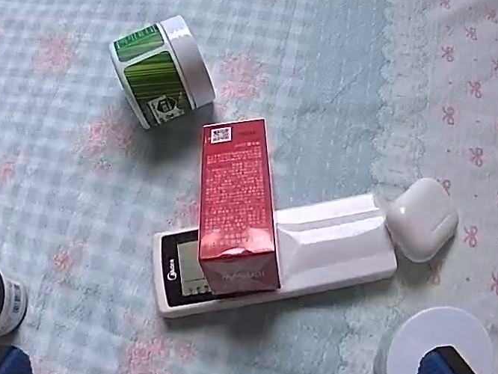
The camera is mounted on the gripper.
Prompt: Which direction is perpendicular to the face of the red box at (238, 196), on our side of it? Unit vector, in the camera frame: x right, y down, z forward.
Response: [-0.14, -0.63, -0.76]

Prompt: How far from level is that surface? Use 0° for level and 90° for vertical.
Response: 20 deg

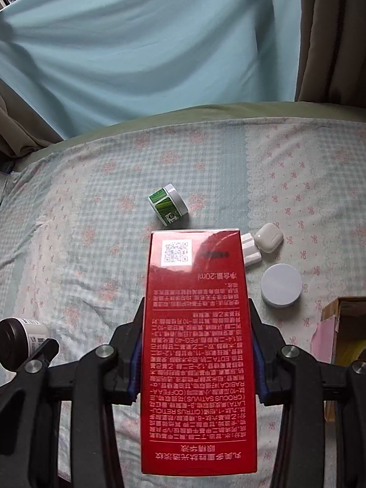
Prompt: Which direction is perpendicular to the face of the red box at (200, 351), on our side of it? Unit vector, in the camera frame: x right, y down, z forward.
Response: [-0.10, -0.55, -0.83]

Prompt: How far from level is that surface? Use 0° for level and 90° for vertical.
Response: 14 deg

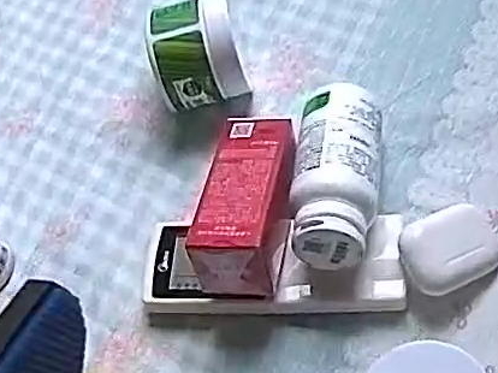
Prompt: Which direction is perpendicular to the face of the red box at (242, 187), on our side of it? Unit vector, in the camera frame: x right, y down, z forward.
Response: [-0.22, -0.70, -0.67]

